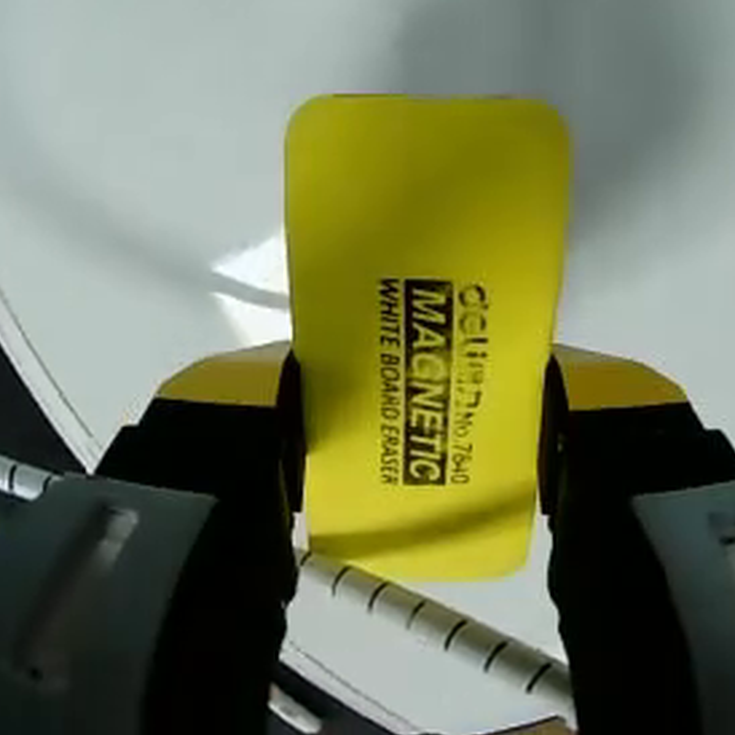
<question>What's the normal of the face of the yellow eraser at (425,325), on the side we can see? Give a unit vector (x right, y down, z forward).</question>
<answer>[-0.10, 0.42, -0.90]</answer>
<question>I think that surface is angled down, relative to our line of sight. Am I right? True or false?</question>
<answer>true</answer>
